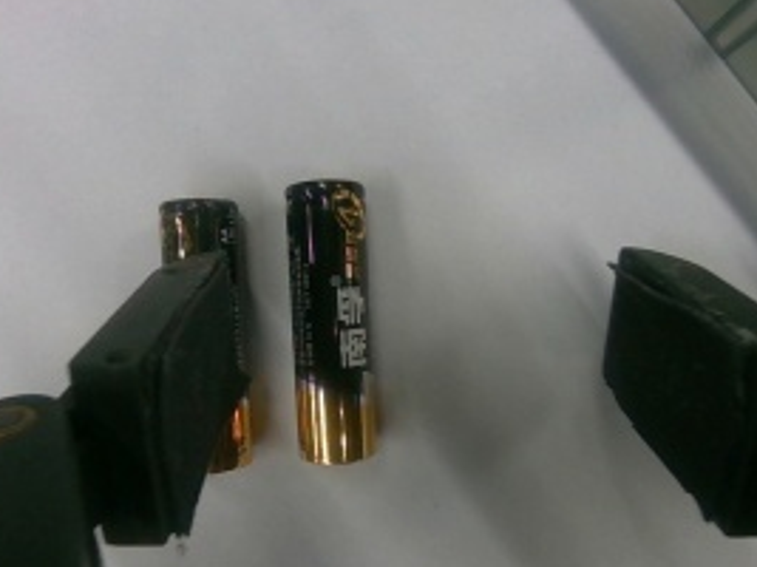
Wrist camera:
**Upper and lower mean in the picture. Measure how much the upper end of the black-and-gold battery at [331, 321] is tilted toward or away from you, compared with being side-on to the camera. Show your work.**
Ends: upper [327, 179]; lower [336, 464]
Axis, lower to upper (right, down, forward): (-0.03, -1.00, -0.02)
Result: toward me by 5 deg

